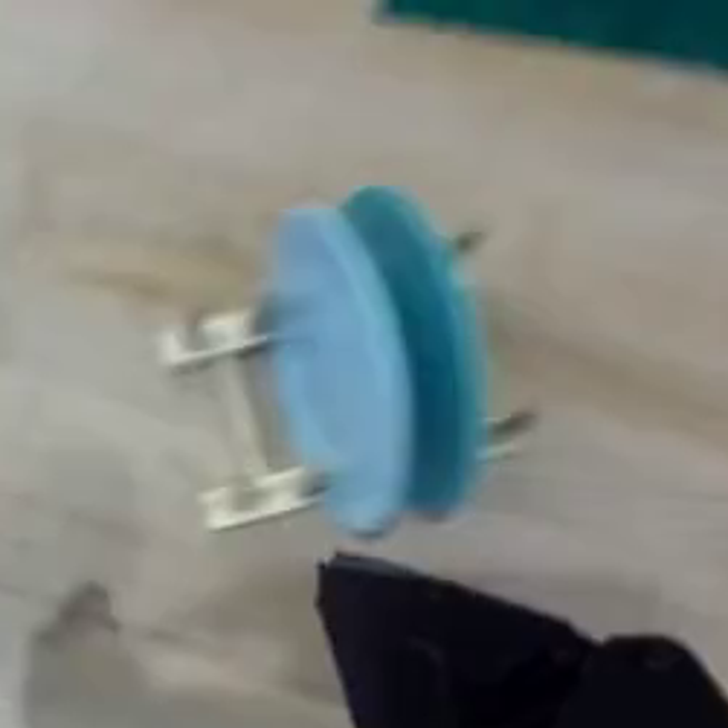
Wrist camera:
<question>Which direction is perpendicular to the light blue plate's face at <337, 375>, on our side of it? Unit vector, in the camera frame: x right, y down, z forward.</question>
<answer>[-0.91, 0.20, -0.36]</answer>
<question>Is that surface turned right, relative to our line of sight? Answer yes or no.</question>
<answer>no</answer>
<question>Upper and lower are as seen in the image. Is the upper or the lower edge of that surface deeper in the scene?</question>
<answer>the lower edge</answer>
